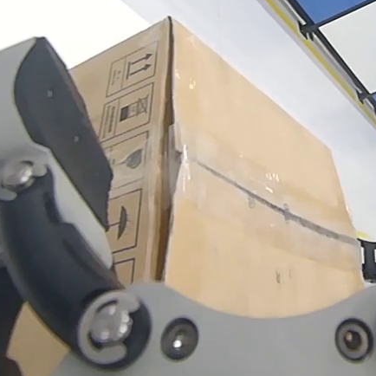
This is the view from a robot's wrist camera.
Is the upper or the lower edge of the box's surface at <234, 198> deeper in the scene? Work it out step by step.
Normal (right, down, forward): (0.77, -0.22, -0.60)
Result: upper
